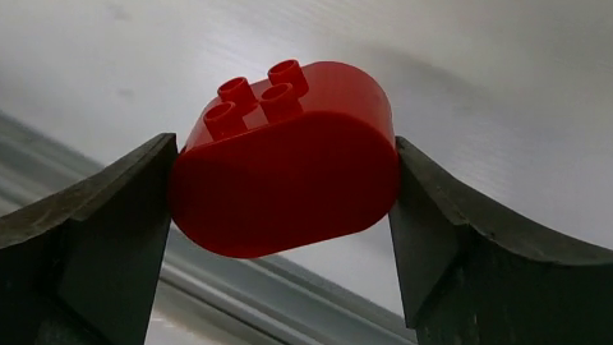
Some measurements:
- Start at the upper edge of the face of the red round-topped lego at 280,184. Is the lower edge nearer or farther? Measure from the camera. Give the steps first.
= Normal (right, down, forward): (-0.02, 0.48, -0.88)
Result: farther
